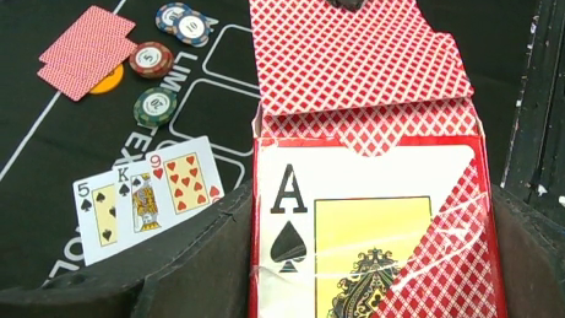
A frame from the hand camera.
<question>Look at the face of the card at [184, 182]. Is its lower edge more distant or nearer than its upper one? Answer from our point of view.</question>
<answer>nearer</answer>
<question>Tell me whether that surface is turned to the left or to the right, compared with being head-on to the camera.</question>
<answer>to the left</answer>
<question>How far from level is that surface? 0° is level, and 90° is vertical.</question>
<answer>0°</answer>
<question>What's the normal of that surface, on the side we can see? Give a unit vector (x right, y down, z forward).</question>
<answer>(-0.09, -0.39, -0.92)</answer>
